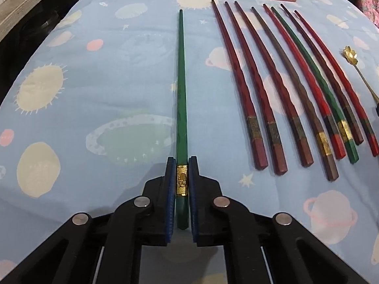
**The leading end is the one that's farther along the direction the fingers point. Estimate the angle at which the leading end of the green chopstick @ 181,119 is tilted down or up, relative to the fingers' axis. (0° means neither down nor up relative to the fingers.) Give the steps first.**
Ends: upper 180,9; lower 182,229
Axis, lower to upper (right, down, forward): [-0.03, -0.89, 0.46]
Fingers: [-0.05, -0.41, 0.91]
Result: Up by 38°

